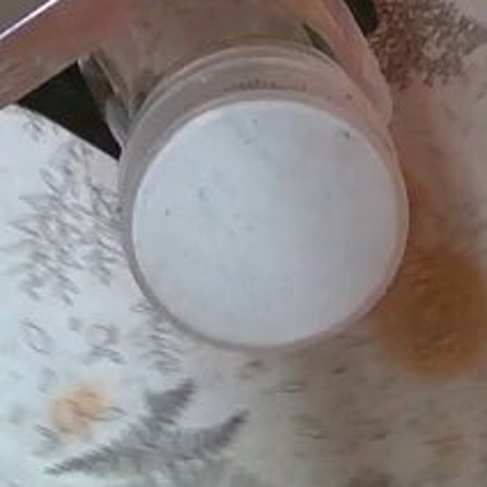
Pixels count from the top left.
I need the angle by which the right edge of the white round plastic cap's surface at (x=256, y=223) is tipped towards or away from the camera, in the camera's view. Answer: away by 3 degrees
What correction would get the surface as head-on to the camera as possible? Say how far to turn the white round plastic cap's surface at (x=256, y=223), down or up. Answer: turn it up by 23 degrees
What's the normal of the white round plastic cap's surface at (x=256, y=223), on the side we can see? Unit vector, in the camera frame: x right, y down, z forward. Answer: [0.04, 0.41, -0.91]
